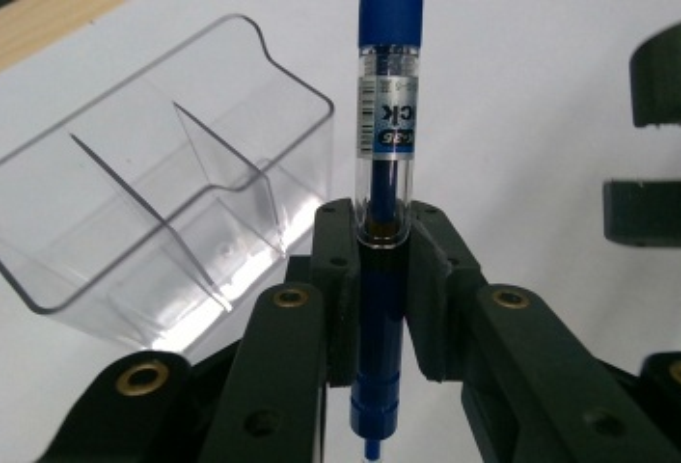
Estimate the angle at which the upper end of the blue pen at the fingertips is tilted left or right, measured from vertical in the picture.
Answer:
2° right
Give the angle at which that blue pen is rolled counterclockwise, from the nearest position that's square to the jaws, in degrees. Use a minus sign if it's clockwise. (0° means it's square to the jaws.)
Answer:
0
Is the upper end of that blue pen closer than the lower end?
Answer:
yes
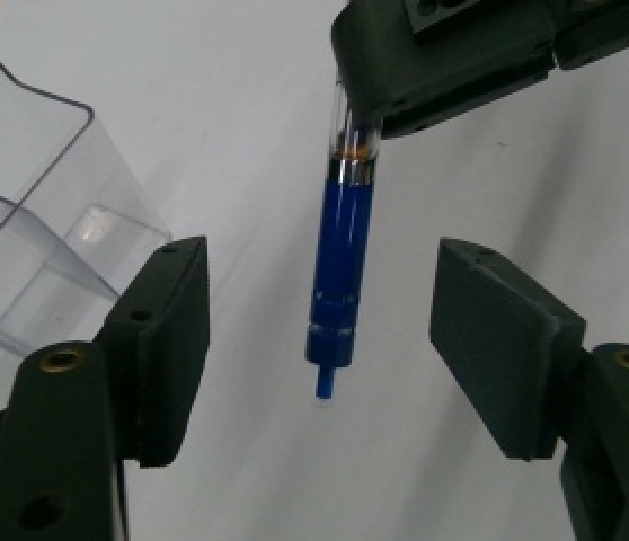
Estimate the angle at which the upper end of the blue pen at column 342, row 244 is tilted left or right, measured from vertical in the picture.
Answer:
7° right
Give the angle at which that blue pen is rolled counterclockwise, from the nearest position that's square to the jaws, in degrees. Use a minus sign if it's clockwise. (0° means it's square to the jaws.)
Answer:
-6
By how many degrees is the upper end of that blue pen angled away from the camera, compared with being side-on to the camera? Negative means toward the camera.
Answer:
-4
